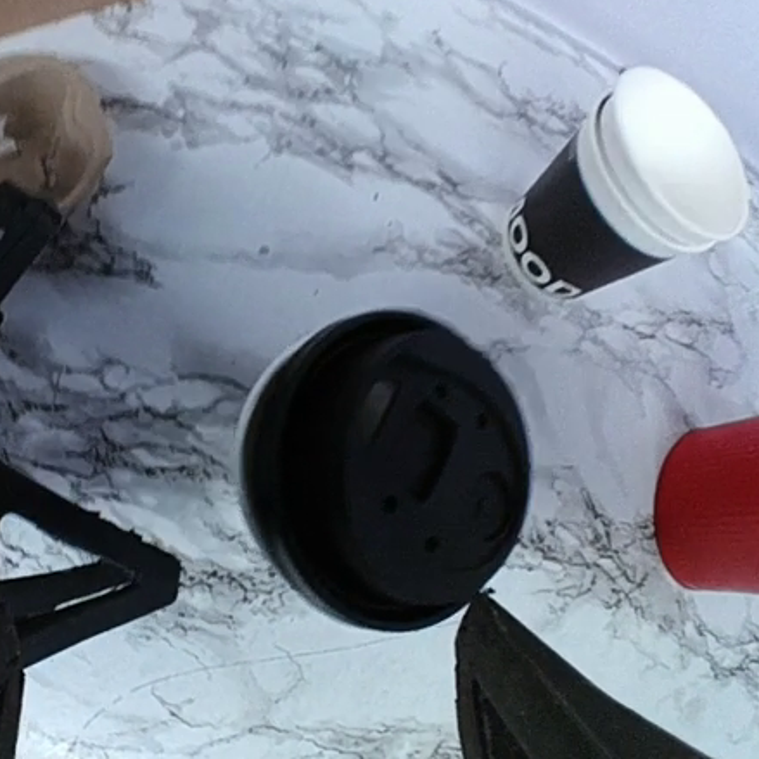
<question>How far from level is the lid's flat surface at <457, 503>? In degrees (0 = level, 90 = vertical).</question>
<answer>13°</answer>
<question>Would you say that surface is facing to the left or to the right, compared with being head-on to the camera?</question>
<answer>to the right</answer>
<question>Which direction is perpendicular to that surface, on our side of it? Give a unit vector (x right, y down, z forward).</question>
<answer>[0.55, -0.17, -0.82]</answer>
